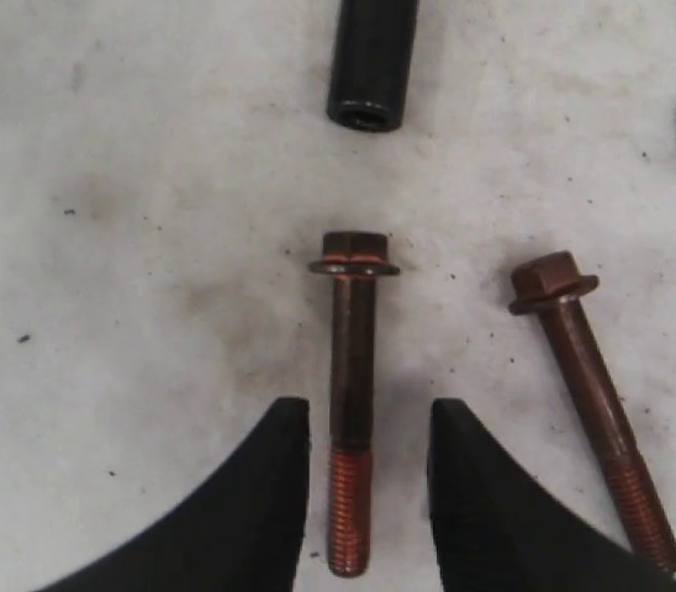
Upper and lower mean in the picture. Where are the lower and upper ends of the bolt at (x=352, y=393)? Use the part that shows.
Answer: (x=350, y=576) and (x=354, y=232)
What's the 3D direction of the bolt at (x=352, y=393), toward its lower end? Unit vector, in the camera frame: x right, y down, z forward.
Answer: (-0.01, 1.00, 0.04)
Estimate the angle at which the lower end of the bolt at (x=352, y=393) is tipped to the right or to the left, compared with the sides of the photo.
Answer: 1 degree left
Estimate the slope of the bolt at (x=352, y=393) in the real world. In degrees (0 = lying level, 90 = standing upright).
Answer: 3 degrees
